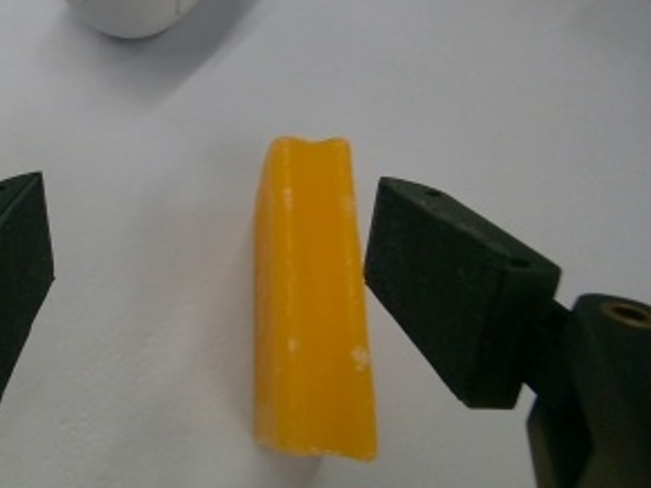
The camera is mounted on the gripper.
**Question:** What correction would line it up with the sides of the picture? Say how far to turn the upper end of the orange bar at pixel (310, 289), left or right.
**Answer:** turn it right by 4°

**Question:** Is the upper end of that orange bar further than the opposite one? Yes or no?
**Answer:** yes

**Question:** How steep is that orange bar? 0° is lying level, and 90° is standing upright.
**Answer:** 2°

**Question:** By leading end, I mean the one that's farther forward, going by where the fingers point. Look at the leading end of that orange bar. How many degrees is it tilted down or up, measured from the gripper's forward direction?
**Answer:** up by 51°

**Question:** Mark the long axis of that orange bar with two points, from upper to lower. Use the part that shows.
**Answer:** (299, 136) and (320, 457)

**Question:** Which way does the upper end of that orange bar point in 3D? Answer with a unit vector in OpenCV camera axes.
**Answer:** x=-0.07, y=-0.95, z=0.31

